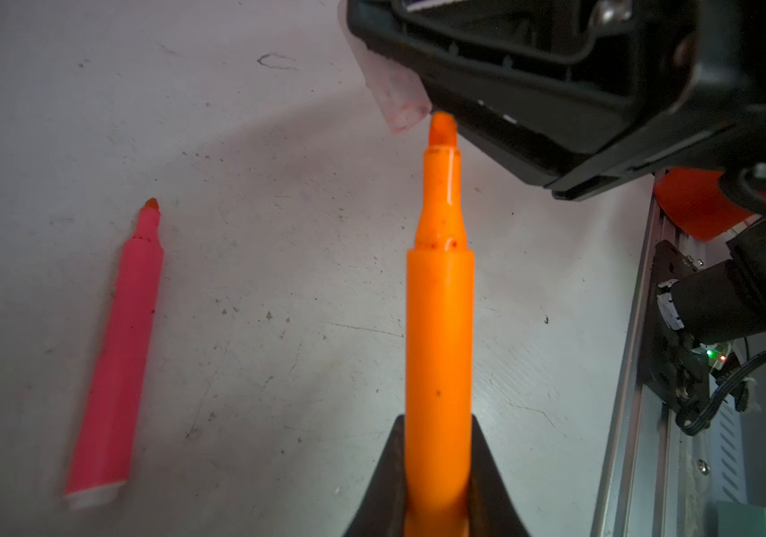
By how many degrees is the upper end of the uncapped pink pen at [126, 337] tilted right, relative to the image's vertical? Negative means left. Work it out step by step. Ends: upper [152, 198]; lower [94, 506]
Result: 11
